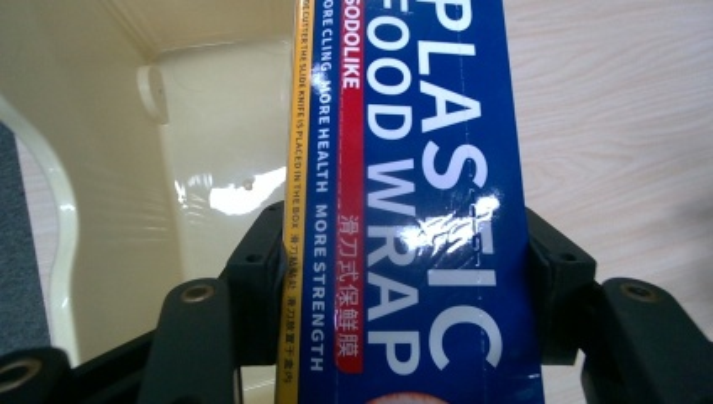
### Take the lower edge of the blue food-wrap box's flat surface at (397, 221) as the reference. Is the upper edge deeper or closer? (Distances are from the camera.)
deeper

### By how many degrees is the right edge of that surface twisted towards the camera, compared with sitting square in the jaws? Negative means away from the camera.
-2

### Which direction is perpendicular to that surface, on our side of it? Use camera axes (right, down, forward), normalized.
[0.04, -0.27, -0.96]

